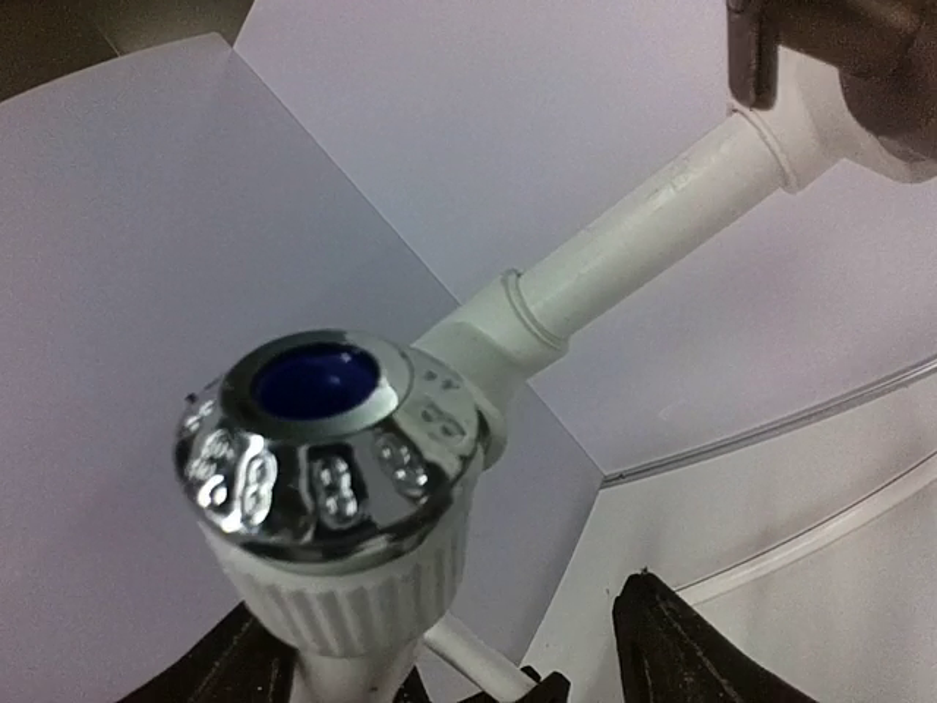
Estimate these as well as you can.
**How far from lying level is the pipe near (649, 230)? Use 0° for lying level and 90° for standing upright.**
1 degree

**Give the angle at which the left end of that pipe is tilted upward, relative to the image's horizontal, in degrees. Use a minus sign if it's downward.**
-37

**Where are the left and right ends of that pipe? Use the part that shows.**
(533, 318) and (765, 140)

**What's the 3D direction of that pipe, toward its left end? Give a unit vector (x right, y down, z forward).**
(-0.70, 0.54, 0.46)

